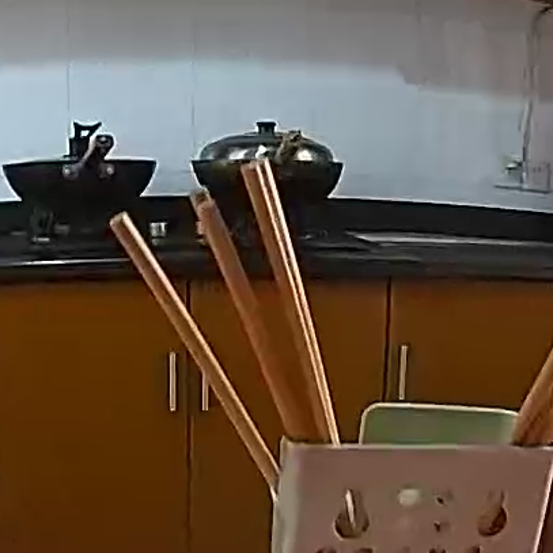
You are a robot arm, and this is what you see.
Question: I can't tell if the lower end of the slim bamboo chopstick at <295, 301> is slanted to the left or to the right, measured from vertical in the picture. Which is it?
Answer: Right

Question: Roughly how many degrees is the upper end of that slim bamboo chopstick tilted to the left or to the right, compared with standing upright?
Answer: Left by 17°

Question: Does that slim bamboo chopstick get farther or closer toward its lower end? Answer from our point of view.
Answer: Farther

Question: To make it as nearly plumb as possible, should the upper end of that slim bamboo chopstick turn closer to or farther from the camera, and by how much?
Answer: Turn it farther from the camera by 17°

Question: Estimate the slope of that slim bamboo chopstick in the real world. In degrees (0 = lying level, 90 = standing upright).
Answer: 66°

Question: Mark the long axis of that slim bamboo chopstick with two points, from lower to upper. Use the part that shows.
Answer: <333, 444> and <253, 158>

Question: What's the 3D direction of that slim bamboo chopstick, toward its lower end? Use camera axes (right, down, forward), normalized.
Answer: [0.26, 0.90, 0.36]

